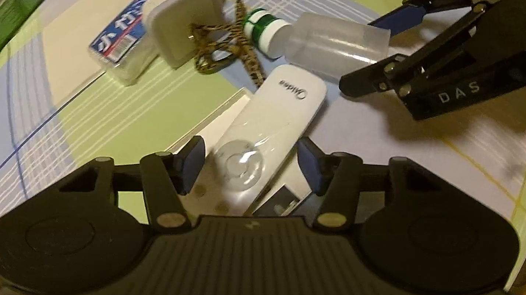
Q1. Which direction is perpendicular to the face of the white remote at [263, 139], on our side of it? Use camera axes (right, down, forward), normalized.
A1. (-0.11, -0.25, -0.96)

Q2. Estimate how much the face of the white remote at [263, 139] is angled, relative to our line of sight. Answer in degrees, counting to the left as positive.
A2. 6

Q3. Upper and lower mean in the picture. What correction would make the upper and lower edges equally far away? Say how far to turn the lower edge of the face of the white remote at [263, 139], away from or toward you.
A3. turn it away from me by 16°

